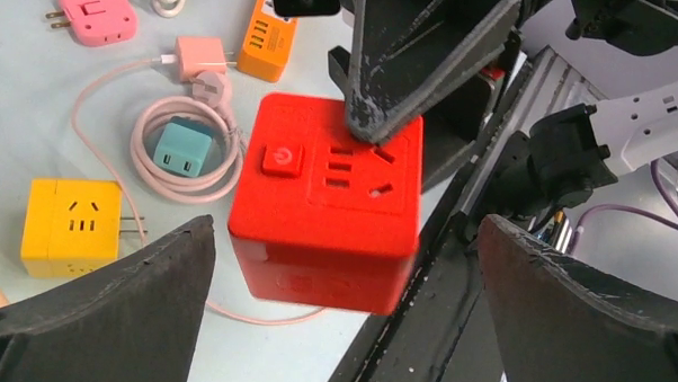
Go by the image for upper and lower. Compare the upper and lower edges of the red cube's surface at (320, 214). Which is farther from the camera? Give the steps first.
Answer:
Normal (right, down, forward): [0.03, -0.49, -0.87]
Result: the upper edge
